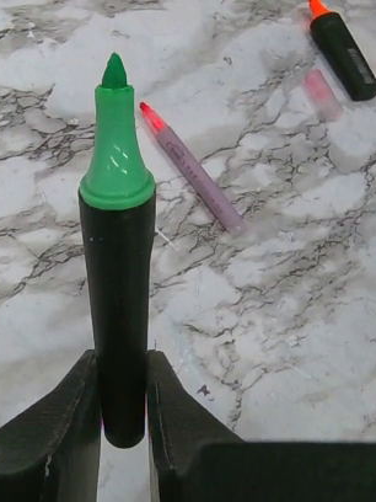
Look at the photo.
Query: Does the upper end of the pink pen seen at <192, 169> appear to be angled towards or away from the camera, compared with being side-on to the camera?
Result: Away.
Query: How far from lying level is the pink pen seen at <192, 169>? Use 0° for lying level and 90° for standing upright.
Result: 0 deg.
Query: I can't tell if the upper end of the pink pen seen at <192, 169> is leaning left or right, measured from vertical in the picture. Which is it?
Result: Left.
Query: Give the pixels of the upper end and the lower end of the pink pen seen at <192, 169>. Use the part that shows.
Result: <141, 103> and <241, 233>
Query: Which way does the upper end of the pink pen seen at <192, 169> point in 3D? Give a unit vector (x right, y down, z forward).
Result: [-0.58, -0.78, 0.23]
